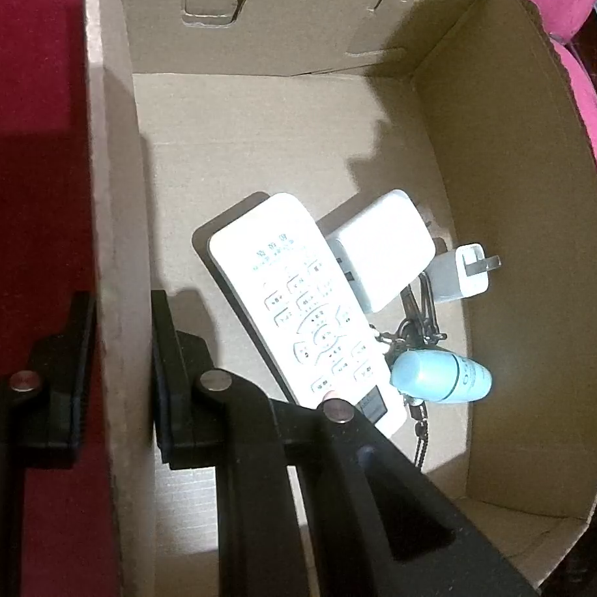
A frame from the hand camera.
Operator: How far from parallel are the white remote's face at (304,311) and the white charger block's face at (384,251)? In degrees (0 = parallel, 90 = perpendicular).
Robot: 4 degrees
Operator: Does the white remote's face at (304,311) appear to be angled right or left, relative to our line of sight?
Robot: right
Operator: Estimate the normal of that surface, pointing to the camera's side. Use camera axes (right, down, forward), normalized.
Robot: [0.45, -0.02, -0.89]
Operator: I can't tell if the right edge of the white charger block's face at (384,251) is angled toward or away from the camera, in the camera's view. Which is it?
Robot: away from the camera
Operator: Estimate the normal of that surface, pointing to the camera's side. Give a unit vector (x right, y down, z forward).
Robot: [0.39, -0.05, -0.92]
